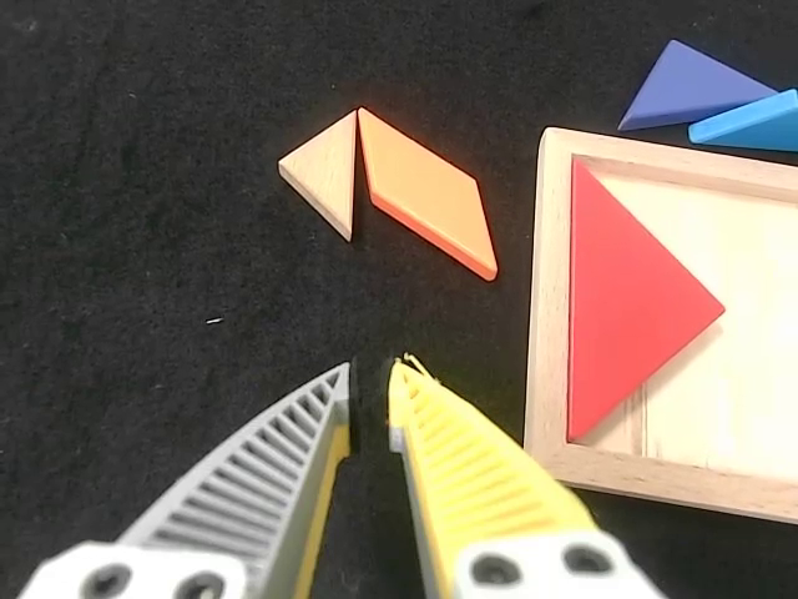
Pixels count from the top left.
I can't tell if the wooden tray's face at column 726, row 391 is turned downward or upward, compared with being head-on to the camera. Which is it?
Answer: upward
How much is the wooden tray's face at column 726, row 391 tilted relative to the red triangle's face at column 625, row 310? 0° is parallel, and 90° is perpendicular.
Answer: 5°
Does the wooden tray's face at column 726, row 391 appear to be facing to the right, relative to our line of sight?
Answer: yep
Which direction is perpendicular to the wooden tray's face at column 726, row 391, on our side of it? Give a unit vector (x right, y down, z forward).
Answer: x=0.15, y=-0.35, z=-0.93
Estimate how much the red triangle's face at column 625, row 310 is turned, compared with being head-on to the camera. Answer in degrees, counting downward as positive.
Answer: -23
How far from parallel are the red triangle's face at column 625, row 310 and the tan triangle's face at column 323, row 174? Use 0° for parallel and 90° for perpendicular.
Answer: 1°
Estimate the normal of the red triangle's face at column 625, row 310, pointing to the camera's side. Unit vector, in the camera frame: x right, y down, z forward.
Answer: x=0.06, y=-0.38, z=-0.93
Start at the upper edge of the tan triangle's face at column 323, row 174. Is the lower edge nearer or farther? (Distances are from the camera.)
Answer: nearer
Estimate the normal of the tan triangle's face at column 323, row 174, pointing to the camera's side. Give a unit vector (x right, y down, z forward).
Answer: x=0.06, y=-0.36, z=-0.93
